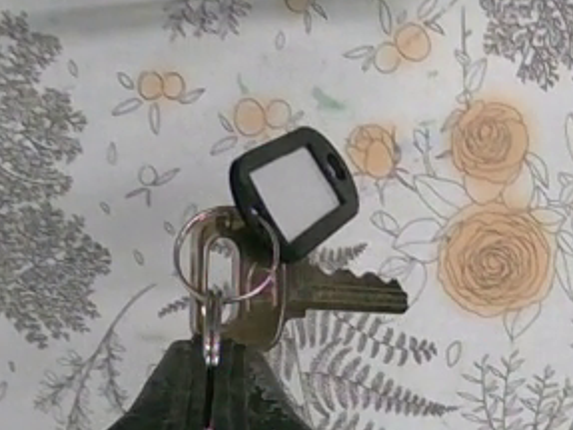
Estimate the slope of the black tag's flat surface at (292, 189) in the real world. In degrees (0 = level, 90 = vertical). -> 65 degrees.
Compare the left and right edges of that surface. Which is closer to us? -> The left edge.
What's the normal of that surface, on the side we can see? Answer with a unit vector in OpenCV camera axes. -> (0.73, -0.47, -0.49)
